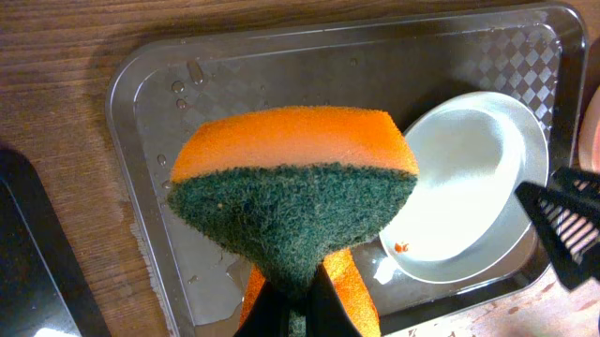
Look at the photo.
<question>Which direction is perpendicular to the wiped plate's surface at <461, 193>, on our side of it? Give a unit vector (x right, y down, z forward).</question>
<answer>[0.23, 0.27, -0.94]</answer>
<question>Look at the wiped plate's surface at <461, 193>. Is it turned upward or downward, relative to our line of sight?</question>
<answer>down</answer>
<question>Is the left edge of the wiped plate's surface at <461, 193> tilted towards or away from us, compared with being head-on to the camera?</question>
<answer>towards</answer>
